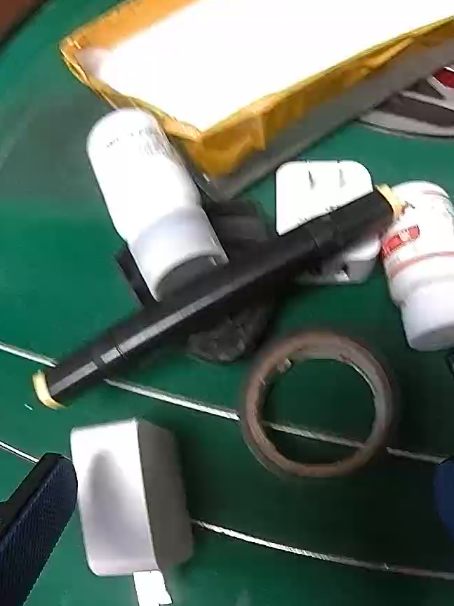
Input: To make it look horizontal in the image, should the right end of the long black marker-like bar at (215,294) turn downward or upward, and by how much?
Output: turn it downward by 28 deg
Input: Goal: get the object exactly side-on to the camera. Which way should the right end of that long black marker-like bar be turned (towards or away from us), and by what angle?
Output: turn it away from us by 3 deg
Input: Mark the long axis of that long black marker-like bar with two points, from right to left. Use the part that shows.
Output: (397,199) and (36,395)
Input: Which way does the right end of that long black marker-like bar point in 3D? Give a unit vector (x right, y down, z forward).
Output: (0.88, -0.47, -0.03)
